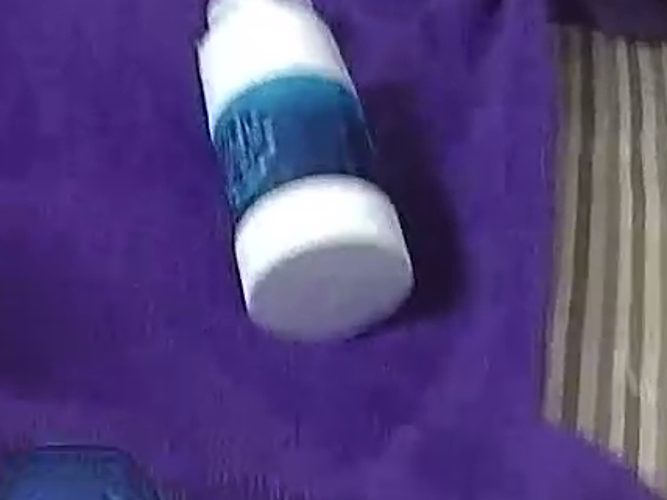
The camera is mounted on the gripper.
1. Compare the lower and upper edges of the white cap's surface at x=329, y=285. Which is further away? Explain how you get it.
Normal (right, down, forward): (0.17, 0.75, -0.64)
Result: The lower edge
